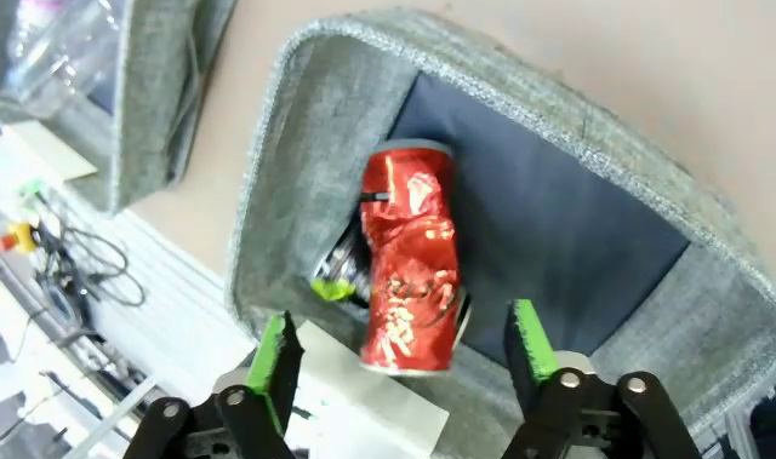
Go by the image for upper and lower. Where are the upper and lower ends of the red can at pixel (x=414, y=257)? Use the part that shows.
(x=408, y=140) and (x=419, y=374)

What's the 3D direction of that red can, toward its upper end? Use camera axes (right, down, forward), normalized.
(-0.04, -0.99, 0.10)

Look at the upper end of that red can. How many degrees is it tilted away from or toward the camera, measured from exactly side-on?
Away by 2 degrees

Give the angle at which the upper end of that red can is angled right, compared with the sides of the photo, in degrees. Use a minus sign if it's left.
-3

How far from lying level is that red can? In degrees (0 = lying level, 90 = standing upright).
28 degrees

